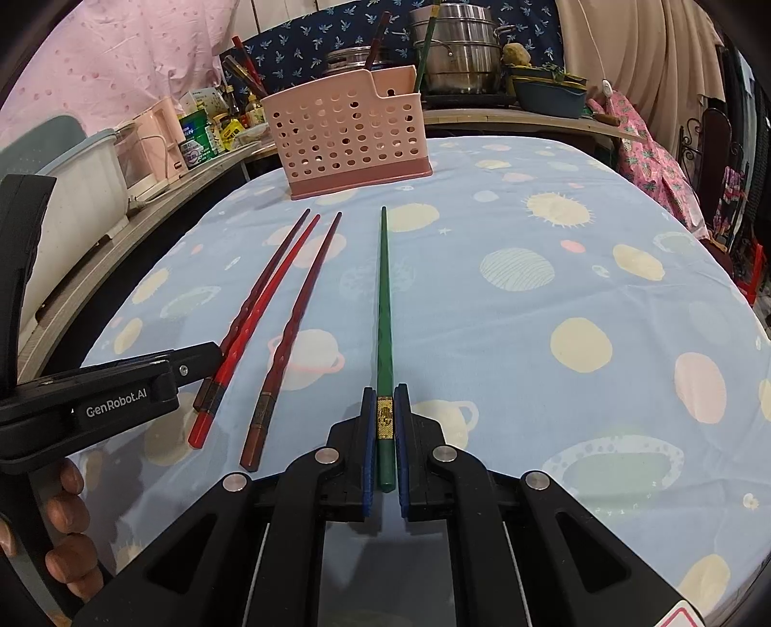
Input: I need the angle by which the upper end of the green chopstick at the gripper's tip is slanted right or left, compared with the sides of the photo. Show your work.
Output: Ends: upper [383, 206]; lower [385, 492]
Result: 0°
